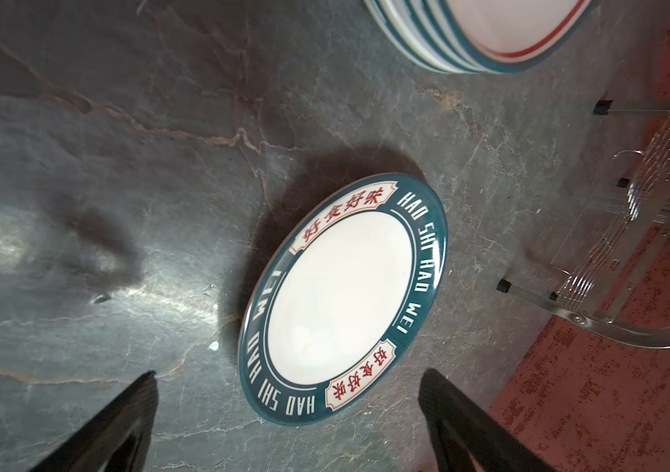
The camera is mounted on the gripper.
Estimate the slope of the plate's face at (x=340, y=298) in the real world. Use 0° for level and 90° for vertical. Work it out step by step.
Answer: Normal (right, down, forward): x=0.62, y=0.37, z=-0.69
Up: x=0.62, y=0.37, z=-0.69
Result: 0°.
